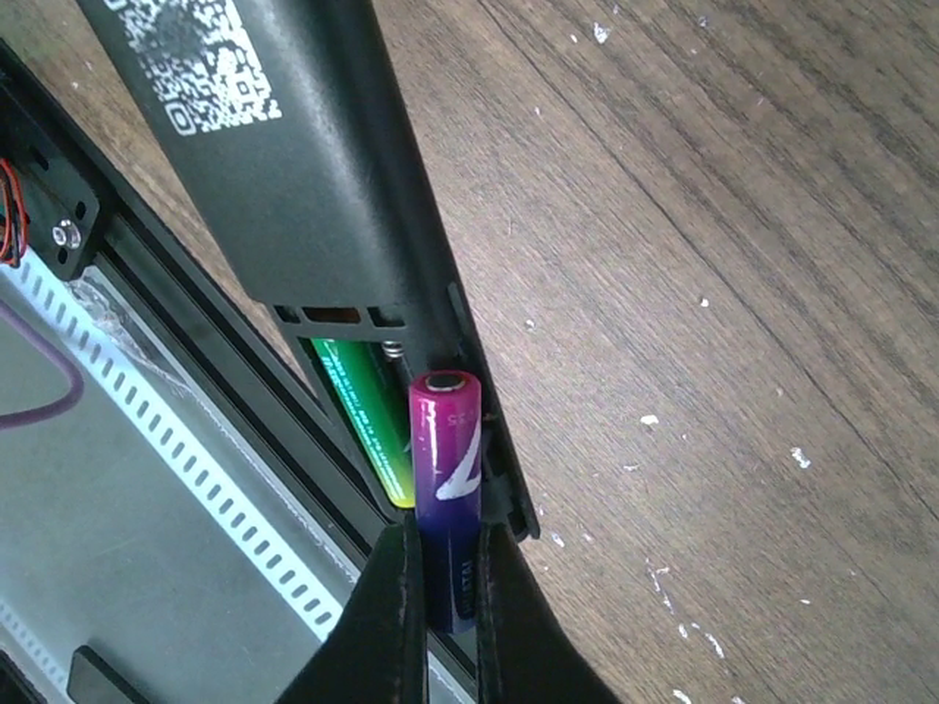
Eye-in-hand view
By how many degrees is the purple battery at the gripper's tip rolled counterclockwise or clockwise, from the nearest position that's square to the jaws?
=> 0 degrees
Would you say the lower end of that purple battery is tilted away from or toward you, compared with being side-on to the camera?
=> Away from me
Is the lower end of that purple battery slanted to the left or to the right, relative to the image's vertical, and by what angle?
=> 1 degree to the right
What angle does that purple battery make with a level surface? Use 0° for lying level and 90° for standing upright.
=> 1 degree
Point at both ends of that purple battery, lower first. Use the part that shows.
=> (451, 632) and (446, 371)
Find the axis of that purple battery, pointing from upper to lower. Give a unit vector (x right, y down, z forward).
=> (0.01, 0.94, 0.33)
